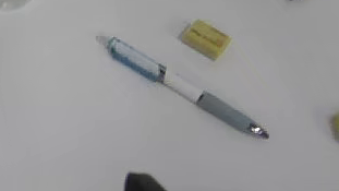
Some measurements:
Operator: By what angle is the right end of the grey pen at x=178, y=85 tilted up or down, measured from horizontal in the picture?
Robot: Down by 30°
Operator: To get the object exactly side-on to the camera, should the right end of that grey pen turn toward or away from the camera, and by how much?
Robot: Turn it away from the camera by 6°
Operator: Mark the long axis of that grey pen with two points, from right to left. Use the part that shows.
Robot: x=268, y=137 and x=97, y=38
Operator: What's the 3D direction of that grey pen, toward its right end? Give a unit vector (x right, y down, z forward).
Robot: x=0.85, y=0.52, z=-0.11
